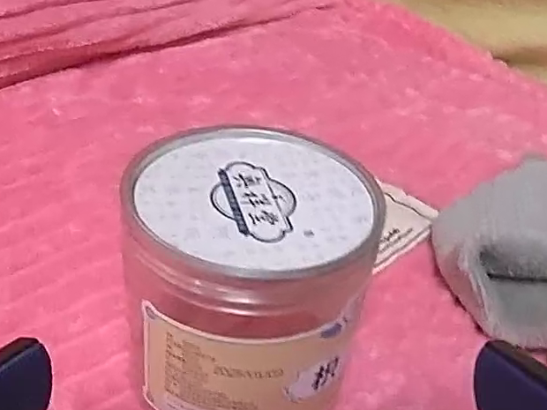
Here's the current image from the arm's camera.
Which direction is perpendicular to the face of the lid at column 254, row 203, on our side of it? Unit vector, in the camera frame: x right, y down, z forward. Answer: (0.12, -0.80, -0.59)
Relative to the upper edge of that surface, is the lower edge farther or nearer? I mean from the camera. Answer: Nearer.
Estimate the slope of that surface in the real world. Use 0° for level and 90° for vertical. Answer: 2 degrees.
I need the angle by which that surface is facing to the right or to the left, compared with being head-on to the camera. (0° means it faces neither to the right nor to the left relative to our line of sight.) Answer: Right by 9 degrees.
